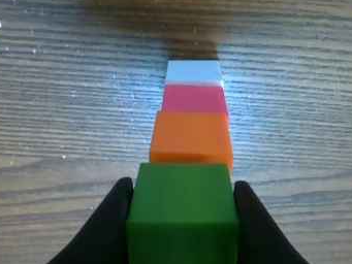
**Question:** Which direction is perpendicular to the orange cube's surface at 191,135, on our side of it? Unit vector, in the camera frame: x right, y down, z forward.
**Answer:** [0.02, -0.82, -0.58]

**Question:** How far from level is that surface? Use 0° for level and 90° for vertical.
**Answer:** 86°

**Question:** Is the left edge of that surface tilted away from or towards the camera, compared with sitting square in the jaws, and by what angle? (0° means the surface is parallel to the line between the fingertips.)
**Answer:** 0°

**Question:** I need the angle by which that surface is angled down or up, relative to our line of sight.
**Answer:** up by 54°

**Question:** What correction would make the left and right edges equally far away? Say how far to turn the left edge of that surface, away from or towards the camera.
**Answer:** turn it away from the camera by 4°

